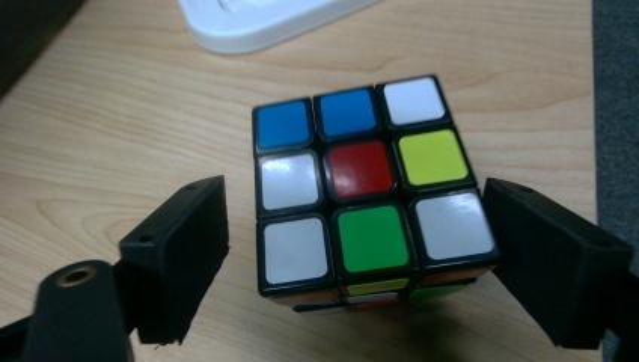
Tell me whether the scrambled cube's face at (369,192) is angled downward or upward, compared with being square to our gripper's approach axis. up
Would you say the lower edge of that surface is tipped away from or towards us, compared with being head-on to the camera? towards
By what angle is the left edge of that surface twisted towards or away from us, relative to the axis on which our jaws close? 4 degrees away
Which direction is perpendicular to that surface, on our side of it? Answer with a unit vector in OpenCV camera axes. (-0.06, -0.43, -0.90)
